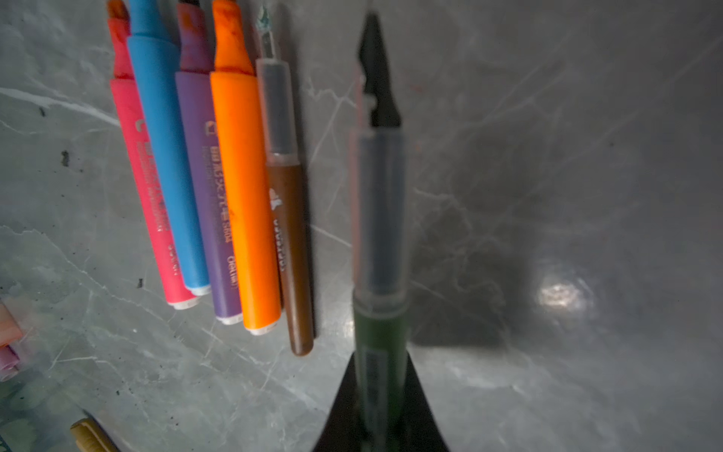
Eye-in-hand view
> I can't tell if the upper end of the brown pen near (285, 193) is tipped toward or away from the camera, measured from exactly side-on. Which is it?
toward
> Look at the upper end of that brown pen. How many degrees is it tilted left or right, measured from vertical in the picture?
left by 6 deg
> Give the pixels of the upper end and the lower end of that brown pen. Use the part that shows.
(266, 6) and (303, 355)
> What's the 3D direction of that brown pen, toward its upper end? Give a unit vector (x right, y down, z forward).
x=-0.02, y=-0.94, z=-0.34
